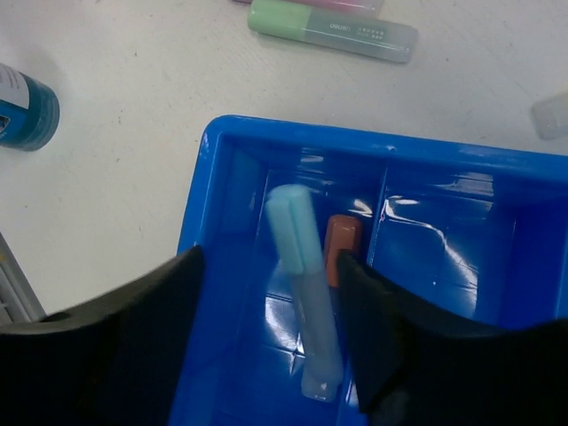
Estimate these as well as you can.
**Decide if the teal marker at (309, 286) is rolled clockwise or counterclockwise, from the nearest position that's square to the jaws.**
CCW

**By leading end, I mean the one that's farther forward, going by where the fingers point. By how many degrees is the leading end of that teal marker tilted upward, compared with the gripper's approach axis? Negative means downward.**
48

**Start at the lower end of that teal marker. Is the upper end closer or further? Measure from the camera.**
Closer

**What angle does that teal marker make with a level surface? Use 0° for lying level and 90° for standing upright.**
15°

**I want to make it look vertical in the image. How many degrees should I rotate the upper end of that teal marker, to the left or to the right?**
Turn it 11° right

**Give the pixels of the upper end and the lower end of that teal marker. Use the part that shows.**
(288, 184) and (332, 401)

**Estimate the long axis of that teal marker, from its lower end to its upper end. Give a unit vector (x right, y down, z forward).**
[-0.20, -0.97, -0.14]

